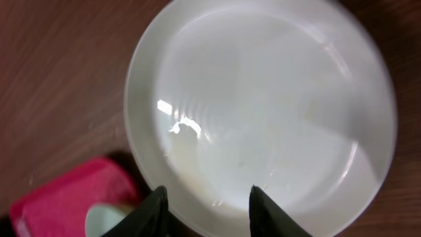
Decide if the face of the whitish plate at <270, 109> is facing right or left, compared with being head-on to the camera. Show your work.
Normal (right, down, forward): [-0.42, 0.25, -0.87]
Result: left

